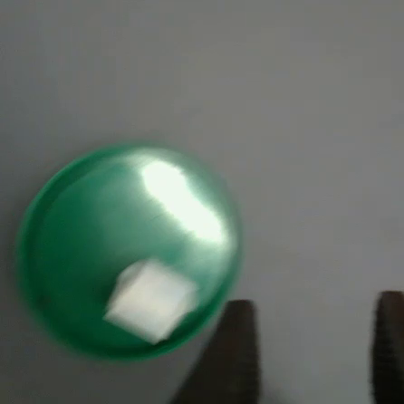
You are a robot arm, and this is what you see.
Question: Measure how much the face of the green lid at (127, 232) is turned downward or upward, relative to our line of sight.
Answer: 7 degrees downward

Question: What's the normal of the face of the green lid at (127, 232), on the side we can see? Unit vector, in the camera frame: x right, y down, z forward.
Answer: (0.10, 0.07, -0.99)

